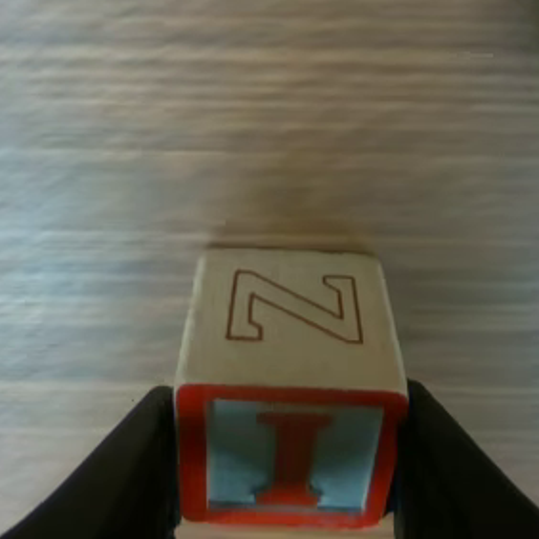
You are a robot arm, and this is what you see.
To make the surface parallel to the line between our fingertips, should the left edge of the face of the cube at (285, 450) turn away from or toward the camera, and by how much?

0 degrees

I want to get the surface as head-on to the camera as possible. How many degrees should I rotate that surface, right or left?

turn it right by 1 degree

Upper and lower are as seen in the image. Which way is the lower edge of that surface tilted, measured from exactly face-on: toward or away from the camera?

away

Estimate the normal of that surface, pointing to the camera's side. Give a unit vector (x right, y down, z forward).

(-0.04, 0.47, -0.88)

